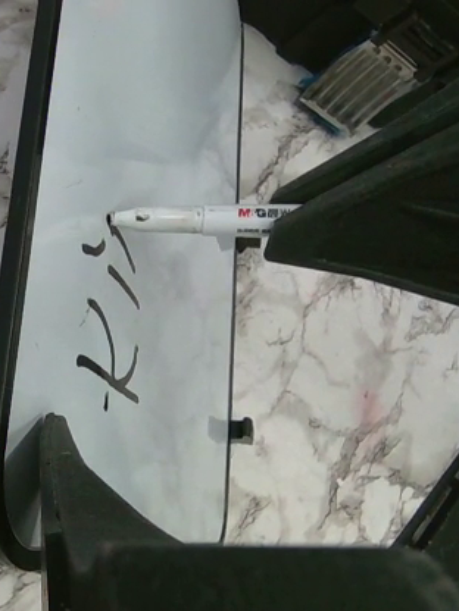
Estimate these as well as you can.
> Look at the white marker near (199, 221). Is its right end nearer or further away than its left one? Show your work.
Ends: right (297, 222); left (108, 220)
Axis, left to right (right, down, forward): x=0.99, y=0.08, z=-0.10
Result: Nearer.
